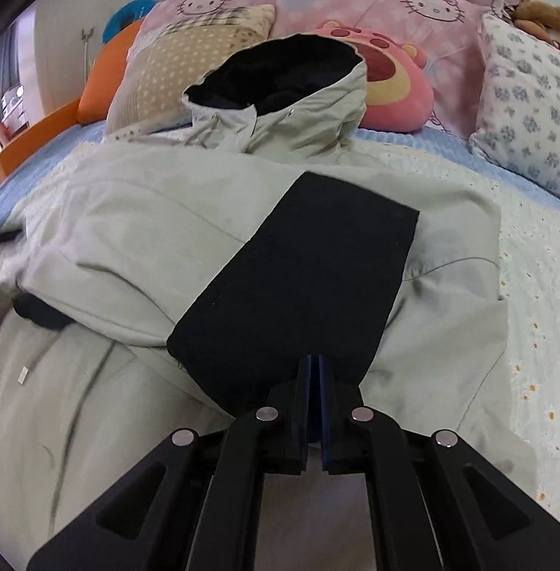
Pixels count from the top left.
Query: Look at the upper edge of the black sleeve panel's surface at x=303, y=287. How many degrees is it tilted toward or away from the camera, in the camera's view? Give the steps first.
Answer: Normal (right, down, forward): (0.05, -0.57, -0.82)
Result: Away by 35°
